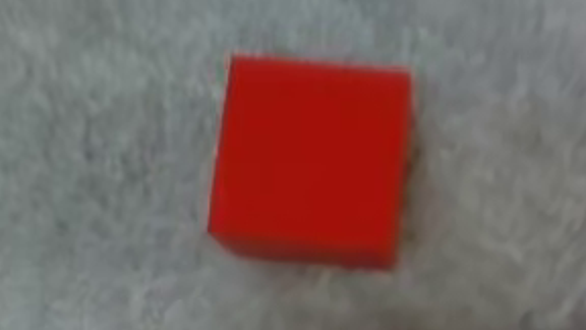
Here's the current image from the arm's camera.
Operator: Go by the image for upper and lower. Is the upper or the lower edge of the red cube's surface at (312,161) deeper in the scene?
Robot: Upper.
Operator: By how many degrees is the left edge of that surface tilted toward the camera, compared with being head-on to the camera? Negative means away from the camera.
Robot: -2
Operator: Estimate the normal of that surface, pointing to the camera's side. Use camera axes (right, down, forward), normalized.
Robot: (-0.05, -0.17, -0.99)
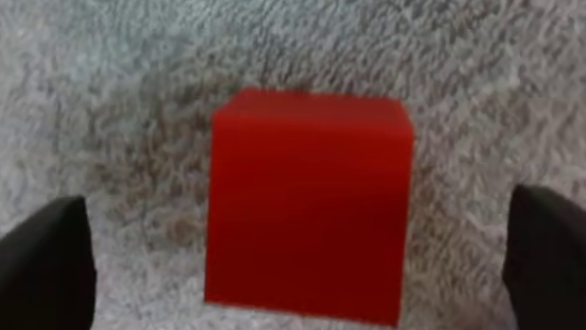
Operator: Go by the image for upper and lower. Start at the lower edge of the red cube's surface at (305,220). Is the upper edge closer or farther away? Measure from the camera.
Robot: Closer.
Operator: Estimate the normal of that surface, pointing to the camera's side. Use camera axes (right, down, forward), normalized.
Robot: (-0.06, 0.22, -0.97)
